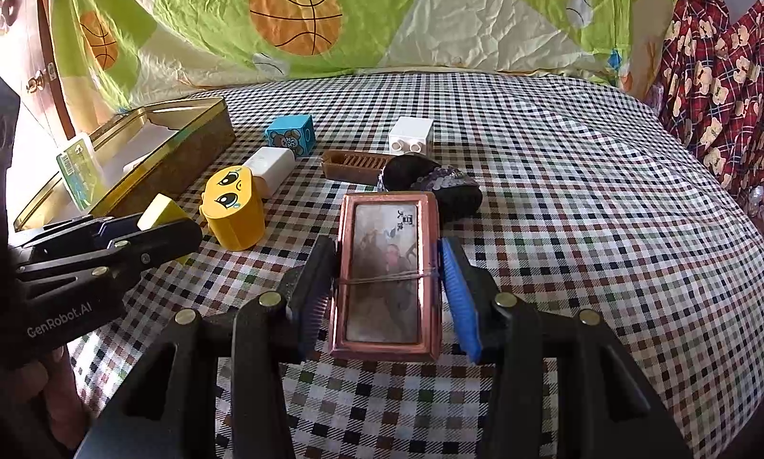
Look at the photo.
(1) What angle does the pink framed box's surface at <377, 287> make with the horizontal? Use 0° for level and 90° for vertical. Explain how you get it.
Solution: Normal (right, down, forward): x=-0.13, y=-0.39, z=-0.91
Up: x=-0.06, y=-0.69, z=-0.72
Result: 21°
